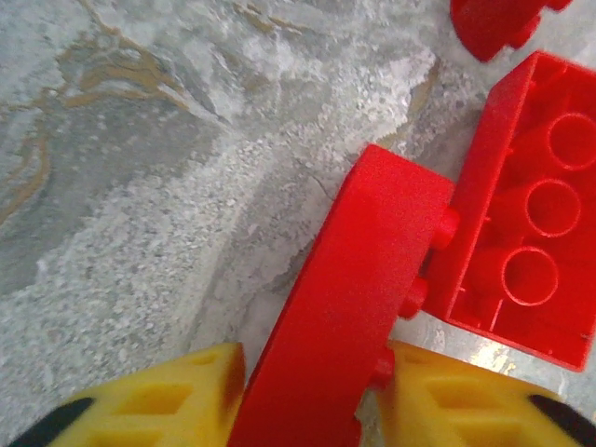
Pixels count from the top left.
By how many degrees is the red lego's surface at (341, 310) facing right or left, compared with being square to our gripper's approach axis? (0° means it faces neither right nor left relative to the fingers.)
3 degrees left
